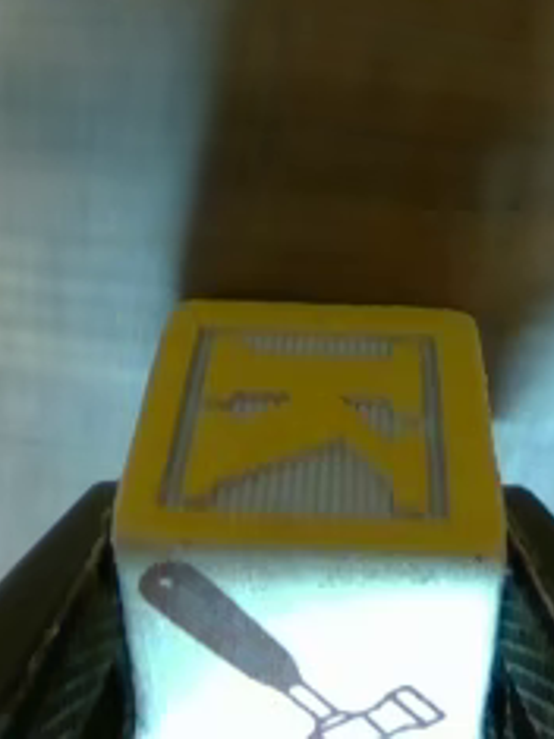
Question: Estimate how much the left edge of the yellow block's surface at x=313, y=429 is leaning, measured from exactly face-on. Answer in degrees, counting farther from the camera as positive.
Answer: 0

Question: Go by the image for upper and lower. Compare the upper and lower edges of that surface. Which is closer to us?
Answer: lower

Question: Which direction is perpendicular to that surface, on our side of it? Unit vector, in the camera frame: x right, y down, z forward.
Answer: x=-0.02, y=-0.70, z=-0.71

